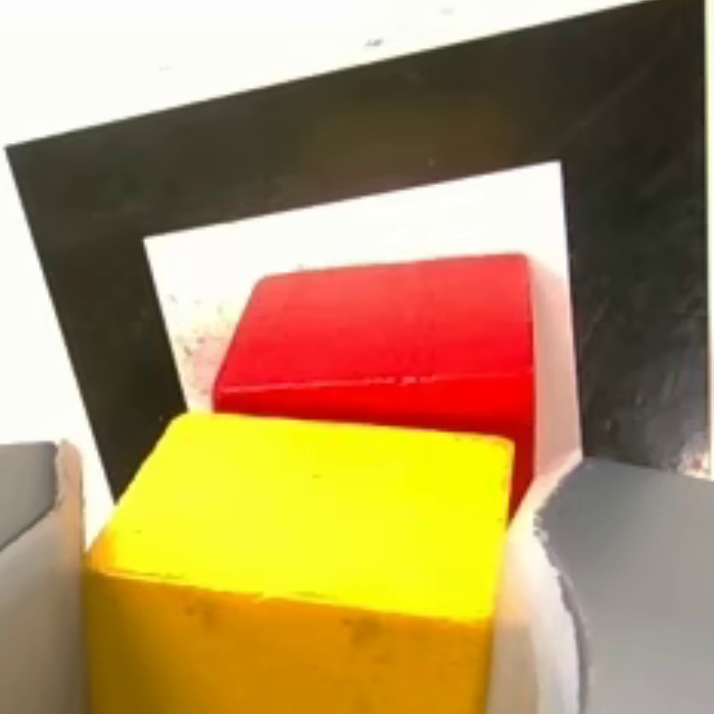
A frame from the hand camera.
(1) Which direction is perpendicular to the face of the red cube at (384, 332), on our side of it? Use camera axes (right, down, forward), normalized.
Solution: (-0.08, -0.90, -0.42)
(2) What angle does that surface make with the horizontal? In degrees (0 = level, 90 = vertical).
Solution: 90 degrees
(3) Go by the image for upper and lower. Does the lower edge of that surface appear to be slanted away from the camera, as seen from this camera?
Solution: No
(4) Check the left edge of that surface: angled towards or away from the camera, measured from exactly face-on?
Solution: Away from the camera
